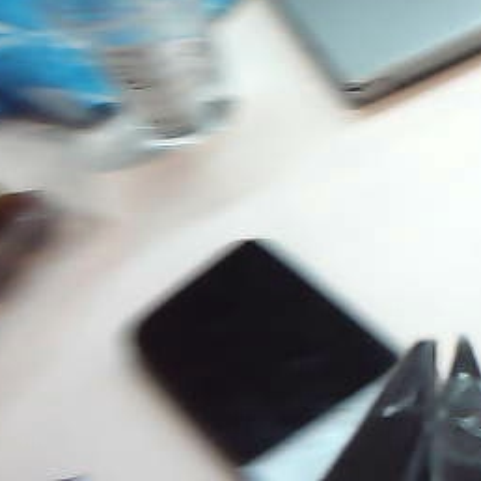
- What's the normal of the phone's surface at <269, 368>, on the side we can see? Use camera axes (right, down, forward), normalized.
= x=-0.30, y=-0.63, z=-0.72
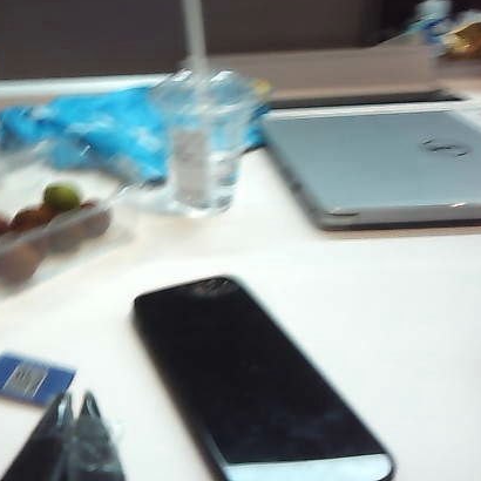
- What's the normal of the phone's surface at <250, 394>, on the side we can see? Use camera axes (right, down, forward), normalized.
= x=0.08, y=-0.84, z=-0.54
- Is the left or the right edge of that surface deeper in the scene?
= The right edge
